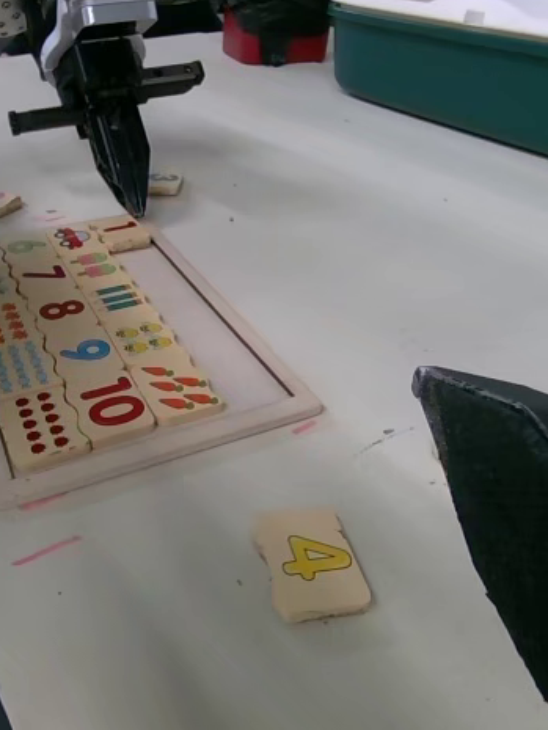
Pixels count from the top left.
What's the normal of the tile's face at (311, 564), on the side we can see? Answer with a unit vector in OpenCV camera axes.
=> [0.06, -0.82, -0.58]
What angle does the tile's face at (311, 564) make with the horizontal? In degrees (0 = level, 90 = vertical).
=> 4°
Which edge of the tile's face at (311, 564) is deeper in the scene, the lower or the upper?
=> Upper
